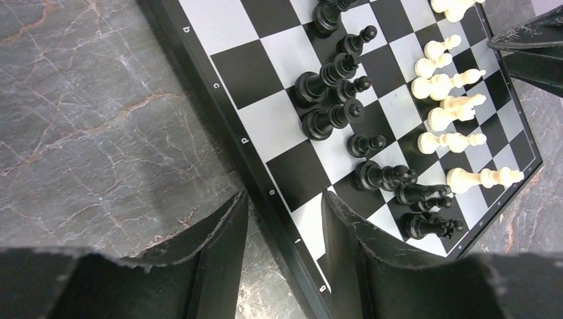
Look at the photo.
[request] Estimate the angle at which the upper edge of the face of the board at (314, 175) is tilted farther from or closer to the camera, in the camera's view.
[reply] Farther by 3°
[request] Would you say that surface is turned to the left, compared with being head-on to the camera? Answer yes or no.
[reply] No
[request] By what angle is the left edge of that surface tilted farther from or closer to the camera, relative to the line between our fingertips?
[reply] Closer by 25°
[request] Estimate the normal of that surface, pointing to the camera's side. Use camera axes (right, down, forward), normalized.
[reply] [0.41, -0.10, -0.91]
